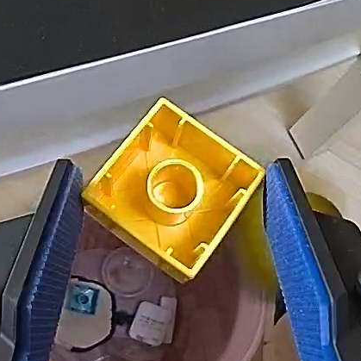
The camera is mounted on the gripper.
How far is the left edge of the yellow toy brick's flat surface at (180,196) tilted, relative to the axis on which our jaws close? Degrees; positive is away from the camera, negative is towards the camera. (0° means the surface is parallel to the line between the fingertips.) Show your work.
Normal (right, down, forward): [0.15, -0.27, -0.95]
Line between the fingertips: [1.00, 0.00, 0.03]
Result: -7

